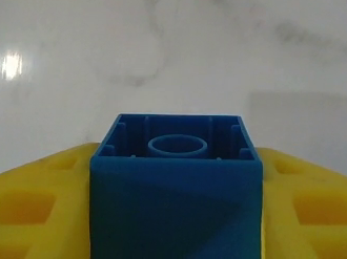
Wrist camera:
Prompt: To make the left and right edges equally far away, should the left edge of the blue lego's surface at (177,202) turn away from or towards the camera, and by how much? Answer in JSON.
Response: {"turn": "none", "degrees": 0}

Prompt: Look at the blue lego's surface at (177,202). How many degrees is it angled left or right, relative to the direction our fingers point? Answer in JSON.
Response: {"direction": "right", "degrees": 1}

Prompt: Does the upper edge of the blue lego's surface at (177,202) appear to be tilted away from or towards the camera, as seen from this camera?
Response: Towards

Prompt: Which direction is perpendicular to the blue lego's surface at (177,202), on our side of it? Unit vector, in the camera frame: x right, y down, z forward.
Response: (0.00, 0.29, -0.96)

